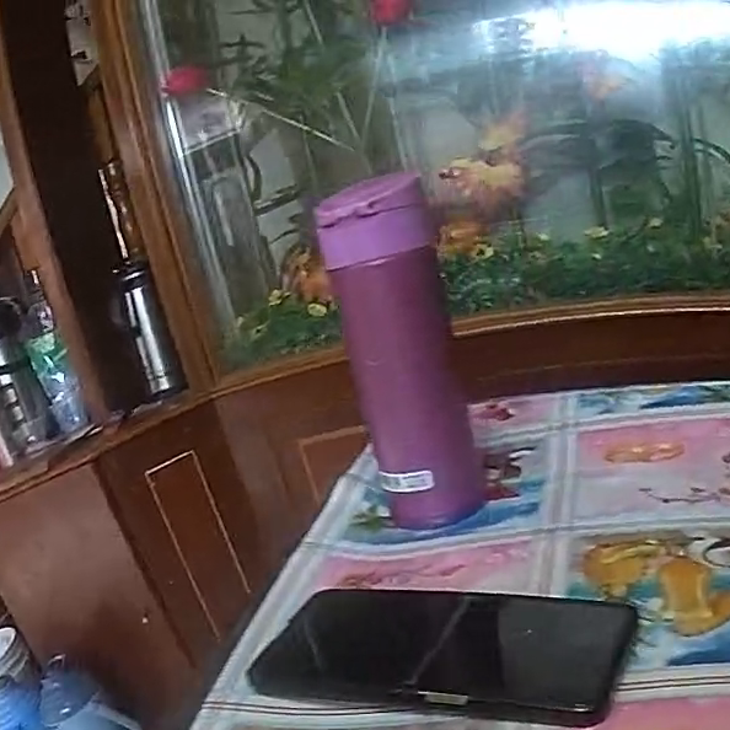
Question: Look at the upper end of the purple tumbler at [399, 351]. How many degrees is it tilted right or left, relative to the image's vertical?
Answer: 12 degrees left

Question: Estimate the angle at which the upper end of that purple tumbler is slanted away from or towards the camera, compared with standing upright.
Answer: 1 degree towards the camera

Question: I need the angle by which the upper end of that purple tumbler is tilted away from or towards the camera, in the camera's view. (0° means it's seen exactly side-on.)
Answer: 11 degrees towards the camera

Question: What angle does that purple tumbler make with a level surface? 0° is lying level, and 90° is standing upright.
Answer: 89 degrees

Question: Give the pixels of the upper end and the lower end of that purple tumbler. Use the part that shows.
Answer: [364, 180] and [438, 526]

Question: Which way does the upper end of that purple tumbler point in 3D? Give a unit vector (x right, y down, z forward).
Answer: [-0.24, -0.95, -0.19]

